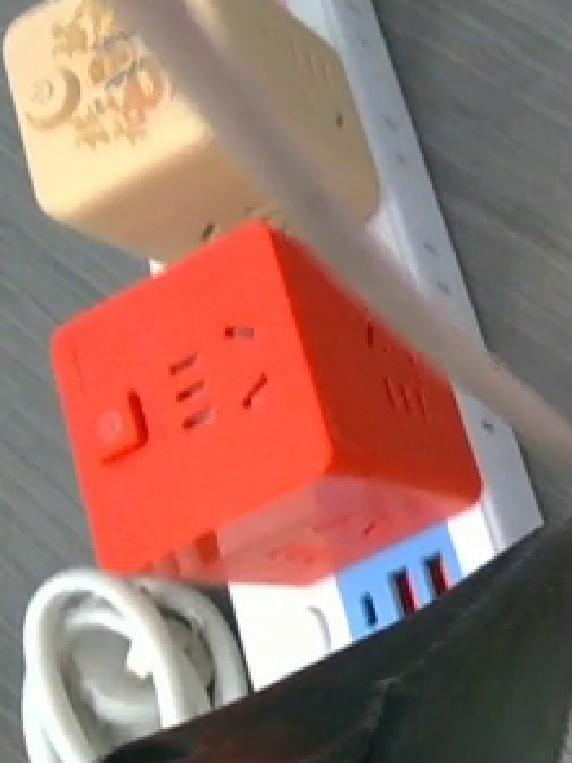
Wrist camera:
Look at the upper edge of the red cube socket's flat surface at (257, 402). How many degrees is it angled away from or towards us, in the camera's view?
14° away
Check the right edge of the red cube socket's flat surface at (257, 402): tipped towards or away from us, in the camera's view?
towards
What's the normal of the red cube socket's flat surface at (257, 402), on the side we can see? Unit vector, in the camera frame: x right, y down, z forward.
[-0.62, -0.20, -0.76]
